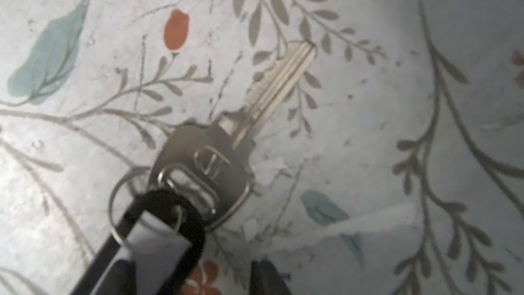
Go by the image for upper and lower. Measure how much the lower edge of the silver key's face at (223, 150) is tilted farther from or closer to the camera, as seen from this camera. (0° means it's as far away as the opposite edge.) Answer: Farther by 14 degrees.
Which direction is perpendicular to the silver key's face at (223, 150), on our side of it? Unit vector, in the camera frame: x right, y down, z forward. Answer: [0.19, 0.23, -0.95]
